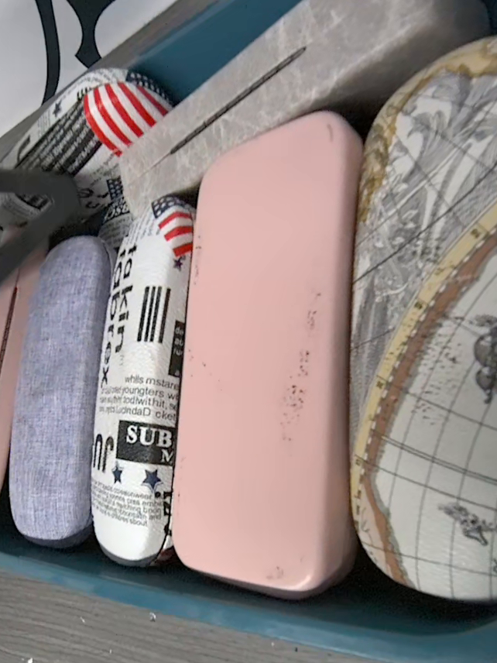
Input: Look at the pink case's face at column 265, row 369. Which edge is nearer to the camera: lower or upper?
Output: lower
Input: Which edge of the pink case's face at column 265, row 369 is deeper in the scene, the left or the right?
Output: left
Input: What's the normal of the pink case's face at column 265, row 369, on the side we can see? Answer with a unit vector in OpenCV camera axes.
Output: [-0.57, -0.21, -0.80]
